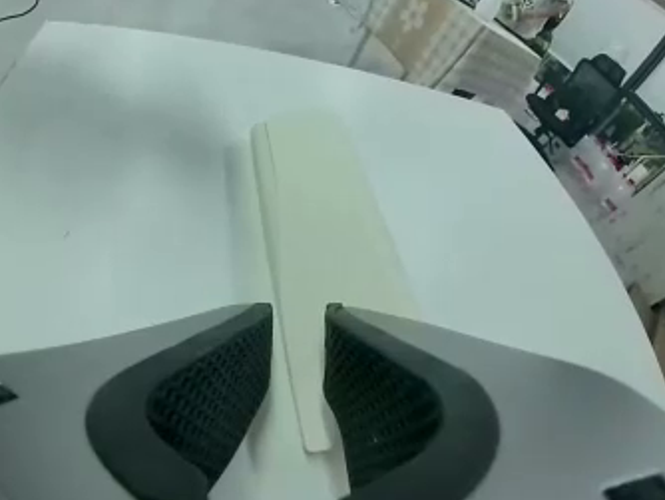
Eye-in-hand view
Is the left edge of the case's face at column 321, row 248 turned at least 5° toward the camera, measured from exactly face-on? yes
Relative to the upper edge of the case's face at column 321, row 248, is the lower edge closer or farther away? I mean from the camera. closer
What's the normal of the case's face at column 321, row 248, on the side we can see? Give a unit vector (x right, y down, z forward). [0.41, -0.36, -0.84]
